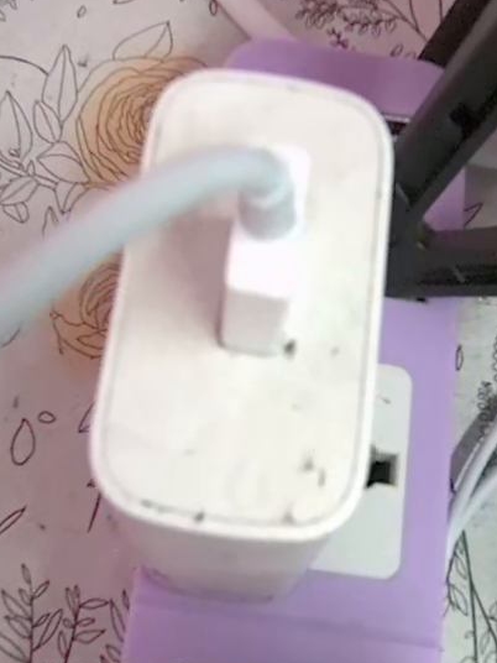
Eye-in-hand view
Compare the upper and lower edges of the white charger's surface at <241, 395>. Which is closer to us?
Lower

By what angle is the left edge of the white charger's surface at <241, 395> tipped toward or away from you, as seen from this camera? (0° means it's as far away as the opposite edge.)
Away by 2 degrees

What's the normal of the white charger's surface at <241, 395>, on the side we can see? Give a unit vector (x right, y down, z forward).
[-0.02, -0.29, -0.96]

